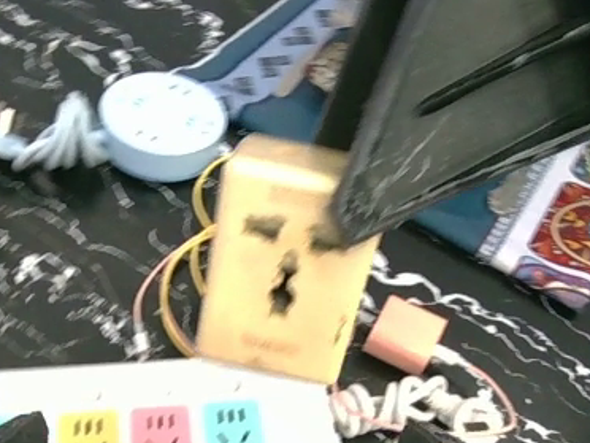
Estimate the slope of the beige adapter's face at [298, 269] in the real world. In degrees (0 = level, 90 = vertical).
61 deg
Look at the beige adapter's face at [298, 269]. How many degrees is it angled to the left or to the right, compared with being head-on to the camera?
3 deg to the left
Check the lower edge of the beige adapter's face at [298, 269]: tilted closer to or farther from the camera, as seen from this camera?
farther from the camera
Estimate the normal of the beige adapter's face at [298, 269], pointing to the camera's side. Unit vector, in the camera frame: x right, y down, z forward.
[-0.05, 0.30, -0.95]
